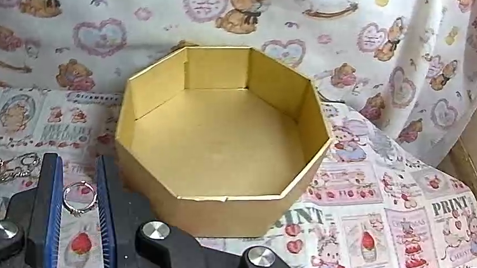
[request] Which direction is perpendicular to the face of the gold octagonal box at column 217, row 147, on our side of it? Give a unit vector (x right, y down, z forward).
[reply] x=0.15, y=-0.65, z=-0.75
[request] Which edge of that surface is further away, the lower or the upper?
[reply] Upper
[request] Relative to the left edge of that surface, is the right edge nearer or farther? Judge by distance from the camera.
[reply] Farther
